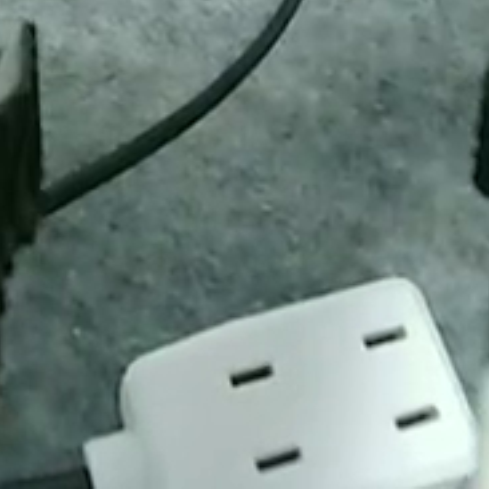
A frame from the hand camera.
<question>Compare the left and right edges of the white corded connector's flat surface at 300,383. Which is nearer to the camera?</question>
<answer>Left</answer>
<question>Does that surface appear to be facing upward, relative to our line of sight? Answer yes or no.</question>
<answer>Yes</answer>
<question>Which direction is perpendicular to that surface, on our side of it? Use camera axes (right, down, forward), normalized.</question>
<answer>[0.11, -0.43, -0.90]</answer>
